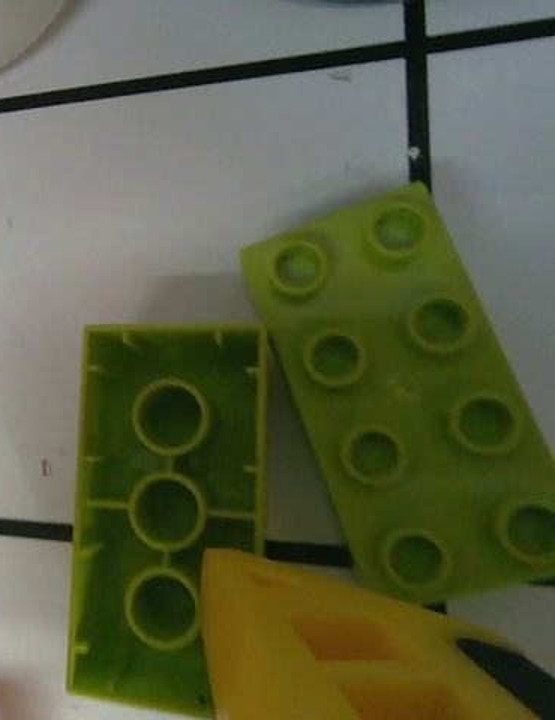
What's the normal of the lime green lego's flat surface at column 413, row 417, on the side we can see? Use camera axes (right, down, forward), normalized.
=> x=0.01, y=-0.13, z=-0.99
